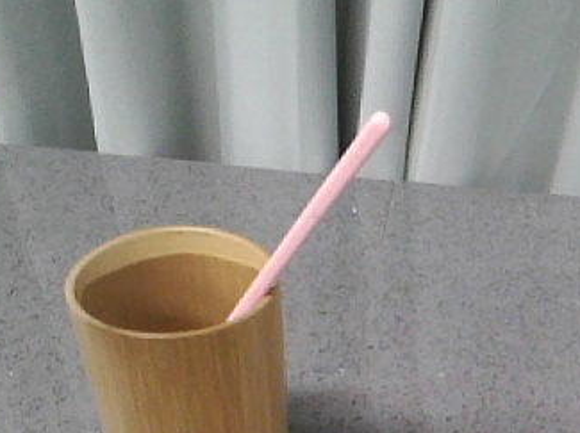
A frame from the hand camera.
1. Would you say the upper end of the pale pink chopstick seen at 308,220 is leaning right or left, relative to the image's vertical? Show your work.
Ends: upper 386,114; lower 232,323
Result: Right
